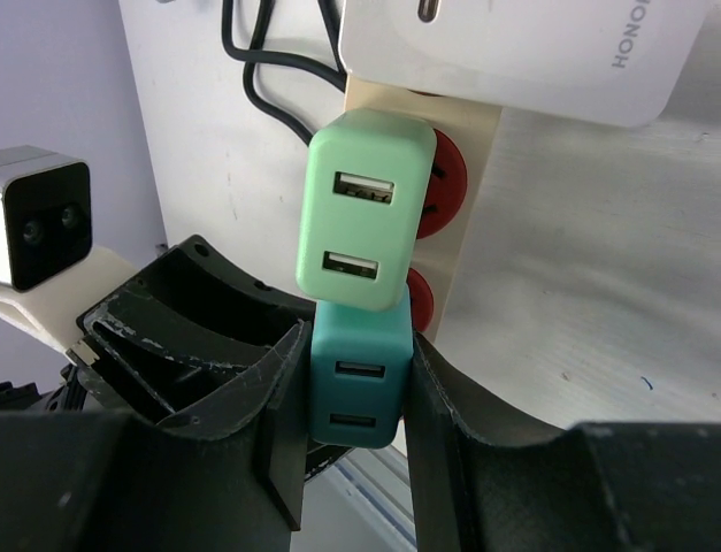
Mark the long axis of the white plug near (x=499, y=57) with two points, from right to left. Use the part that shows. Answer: (x=683, y=73) and (x=340, y=43)
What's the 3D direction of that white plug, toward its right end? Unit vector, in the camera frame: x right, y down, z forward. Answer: x=0.92, y=0.24, z=-0.32
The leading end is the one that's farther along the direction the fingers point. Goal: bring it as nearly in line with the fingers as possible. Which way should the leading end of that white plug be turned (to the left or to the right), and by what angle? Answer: turn it to the right by 67 degrees
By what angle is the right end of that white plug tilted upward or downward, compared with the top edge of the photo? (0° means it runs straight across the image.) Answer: downward by 5 degrees
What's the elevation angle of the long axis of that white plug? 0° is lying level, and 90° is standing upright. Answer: 29 degrees
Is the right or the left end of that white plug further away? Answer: the left end
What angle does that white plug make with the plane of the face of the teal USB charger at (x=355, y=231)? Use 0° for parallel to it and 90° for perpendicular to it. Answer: 16 degrees
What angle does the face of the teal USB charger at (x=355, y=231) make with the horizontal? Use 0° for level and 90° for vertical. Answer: 45 degrees
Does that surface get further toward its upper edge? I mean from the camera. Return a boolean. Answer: false
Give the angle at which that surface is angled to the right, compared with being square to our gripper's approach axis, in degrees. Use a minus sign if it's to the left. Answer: -7
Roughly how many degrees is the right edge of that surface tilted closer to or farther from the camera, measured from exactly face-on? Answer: closer to the camera by 8 degrees
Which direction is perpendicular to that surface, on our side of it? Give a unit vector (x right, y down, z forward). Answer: x=-0.12, y=0.40, z=-0.91
